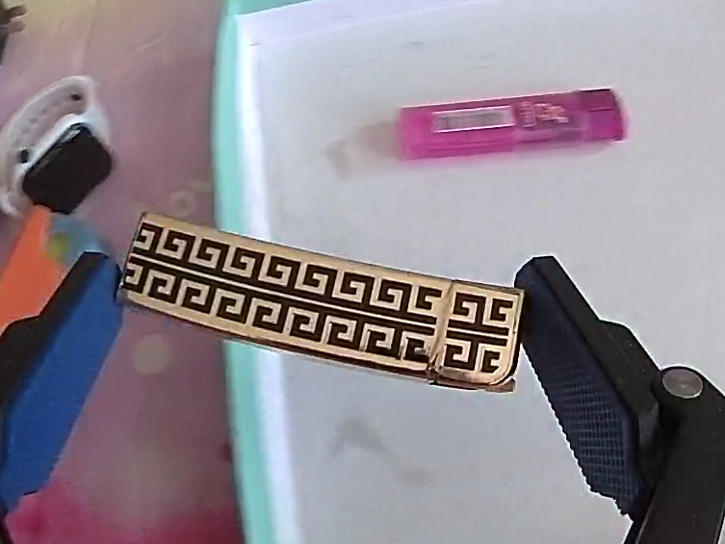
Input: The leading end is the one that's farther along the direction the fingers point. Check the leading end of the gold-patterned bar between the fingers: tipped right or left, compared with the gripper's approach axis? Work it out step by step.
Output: Ends: left (125, 258); right (522, 346)
Axis, right to left (right, down, forward): x=-0.97, y=-0.20, z=0.11
Fingers: x=-0.08, y=-0.52, z=0.85
Result: Left
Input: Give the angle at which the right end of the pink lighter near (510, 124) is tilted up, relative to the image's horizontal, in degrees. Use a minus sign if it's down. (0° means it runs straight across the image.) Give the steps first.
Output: Ends: right (624, 110); left (395, 138)
Result: 7
